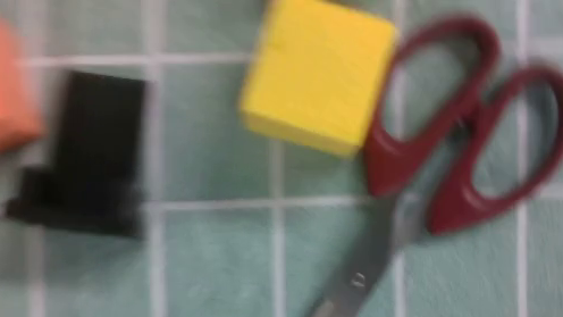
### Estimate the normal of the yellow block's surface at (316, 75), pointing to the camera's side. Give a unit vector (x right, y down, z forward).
x=-0.02, y=-0.18, z=-0.98

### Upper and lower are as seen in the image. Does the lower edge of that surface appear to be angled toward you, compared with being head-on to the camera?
yes

